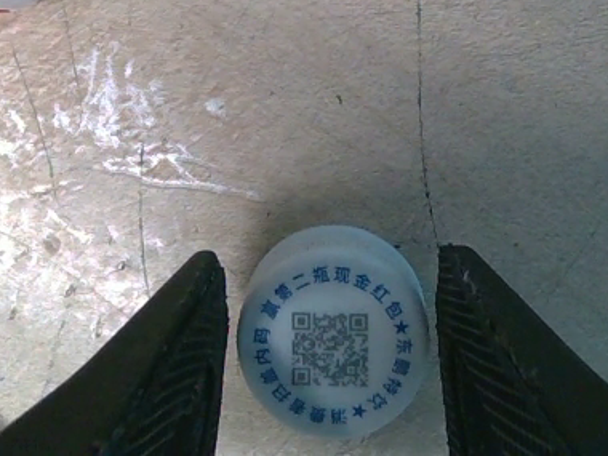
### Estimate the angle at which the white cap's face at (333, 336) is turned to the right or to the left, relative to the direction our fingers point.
1° right

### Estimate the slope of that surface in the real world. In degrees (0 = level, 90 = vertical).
2°

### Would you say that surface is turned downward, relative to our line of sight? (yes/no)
Yes

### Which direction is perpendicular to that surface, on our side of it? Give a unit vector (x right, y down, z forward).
x=-0.03, y=0.23, z=-0.97

